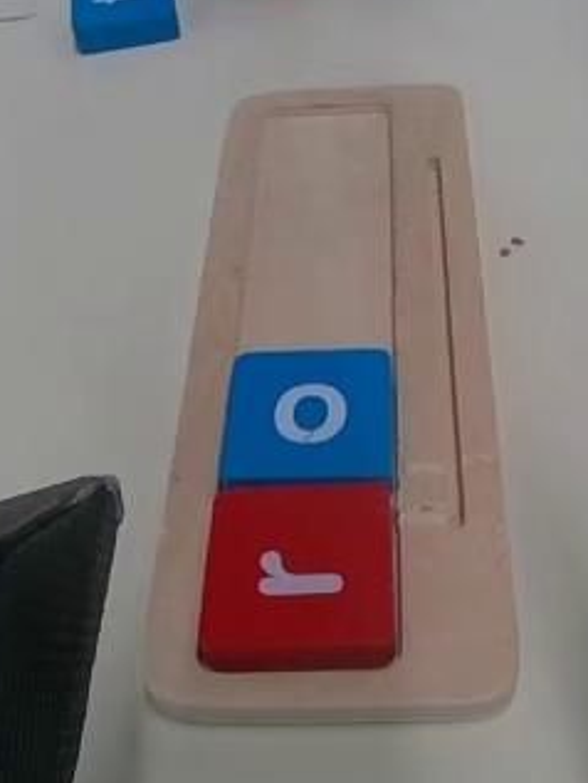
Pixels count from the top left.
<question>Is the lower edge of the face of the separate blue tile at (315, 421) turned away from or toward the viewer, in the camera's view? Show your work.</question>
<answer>Normal (right, down, forward): (-0.12, -0.64, -0.76)
Result: Toward</answer>
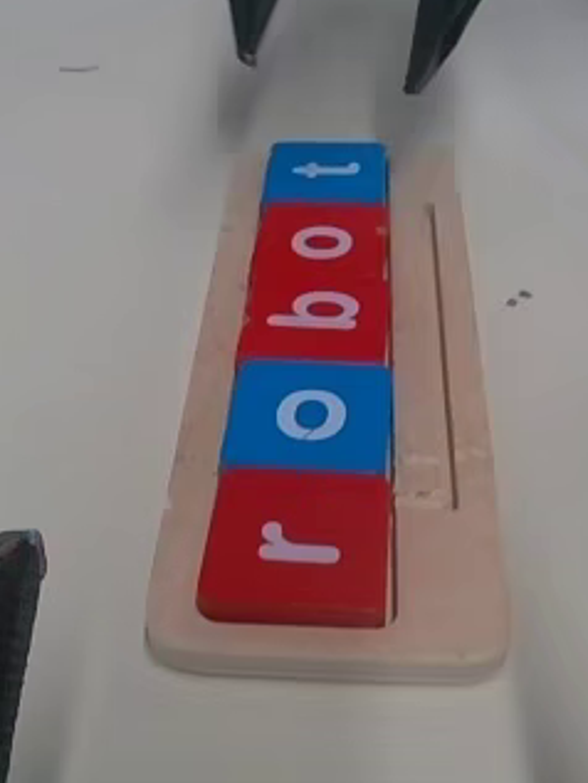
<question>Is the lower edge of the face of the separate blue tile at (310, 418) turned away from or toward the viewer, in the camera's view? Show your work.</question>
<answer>Normal (right, down, forward): (-0.03, -0.77, -0.64)
Result: Toward</answer>
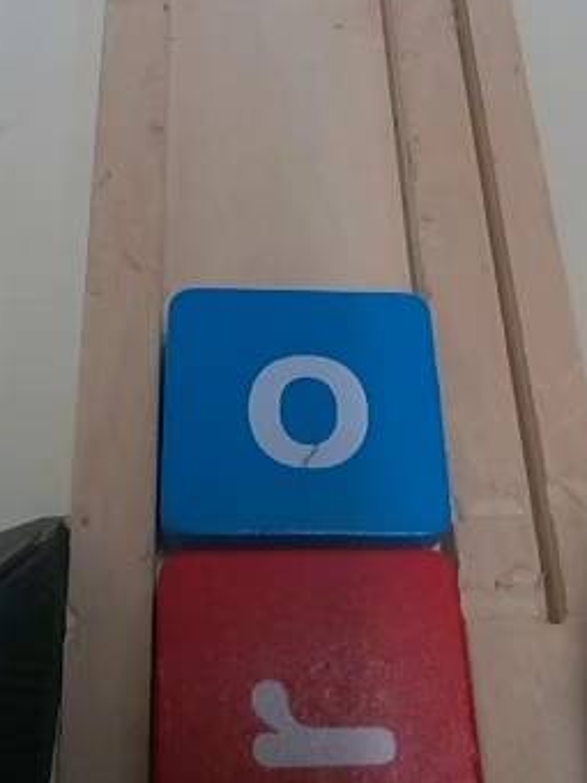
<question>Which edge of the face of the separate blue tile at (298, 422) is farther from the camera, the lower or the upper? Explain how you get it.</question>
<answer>Normal (right, down, forward): (0.07, -0.49, -0.87)
Result: Upper</answer>
